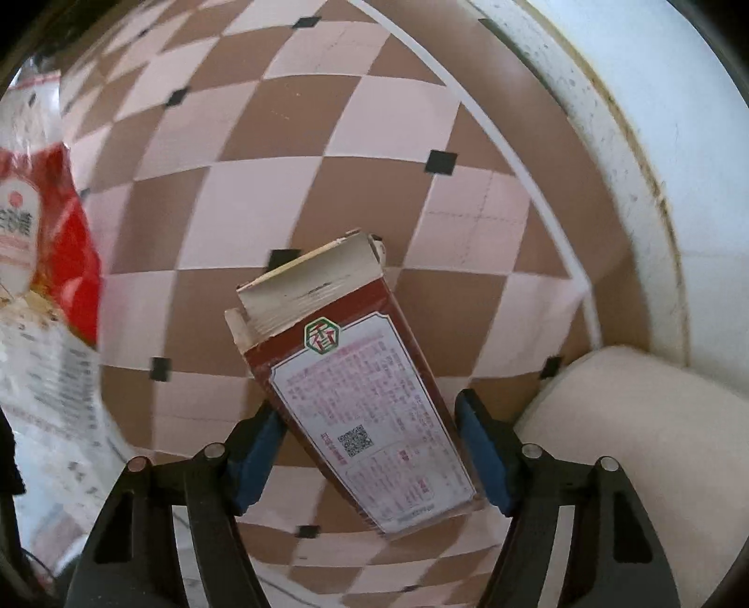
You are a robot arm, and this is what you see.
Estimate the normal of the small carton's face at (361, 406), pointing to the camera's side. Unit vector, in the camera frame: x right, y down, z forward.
x=0.13, y=0.10, z=-0.99
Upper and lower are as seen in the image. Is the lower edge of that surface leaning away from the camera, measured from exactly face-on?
yes
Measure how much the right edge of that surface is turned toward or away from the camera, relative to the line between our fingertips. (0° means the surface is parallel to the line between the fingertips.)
7° away from the camera
